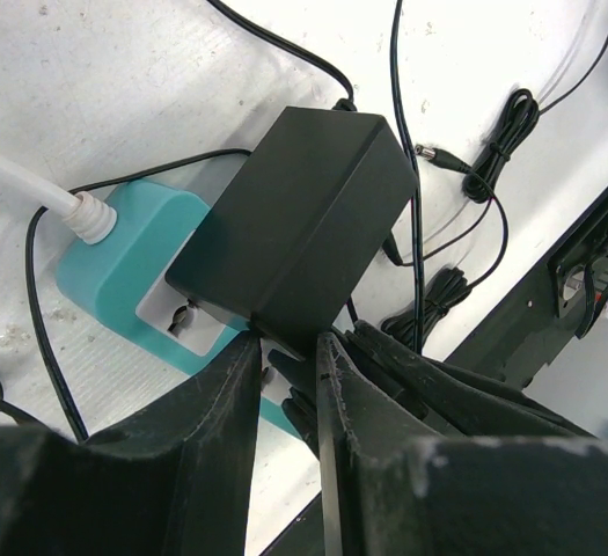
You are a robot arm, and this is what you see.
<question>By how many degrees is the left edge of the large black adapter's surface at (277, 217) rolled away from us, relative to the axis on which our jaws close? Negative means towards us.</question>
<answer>23</answer>
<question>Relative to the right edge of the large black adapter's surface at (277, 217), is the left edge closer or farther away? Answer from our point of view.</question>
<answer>farther away</answer>
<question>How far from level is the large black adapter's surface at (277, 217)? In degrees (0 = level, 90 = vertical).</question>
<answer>79°</answer>
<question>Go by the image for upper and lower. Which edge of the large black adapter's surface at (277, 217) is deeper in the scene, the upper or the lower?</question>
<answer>the upper edge</answer>
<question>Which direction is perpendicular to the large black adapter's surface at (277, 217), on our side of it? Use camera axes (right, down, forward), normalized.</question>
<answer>[-0.39, -0.45, -0.81]</answer>
